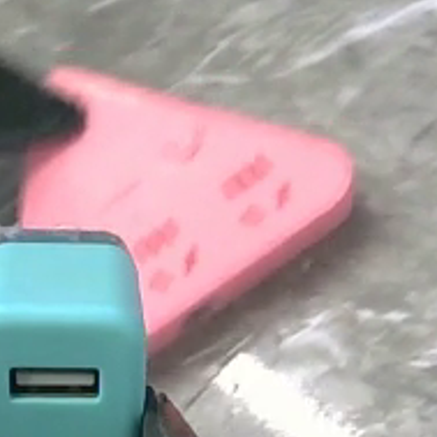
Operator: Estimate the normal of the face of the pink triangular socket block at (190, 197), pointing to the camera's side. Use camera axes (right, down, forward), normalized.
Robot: (-0.21, -0.33, -0.92)
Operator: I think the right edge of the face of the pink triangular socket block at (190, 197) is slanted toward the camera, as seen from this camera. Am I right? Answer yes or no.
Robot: yes
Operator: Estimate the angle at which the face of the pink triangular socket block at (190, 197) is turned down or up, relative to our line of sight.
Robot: up by 21 degrees
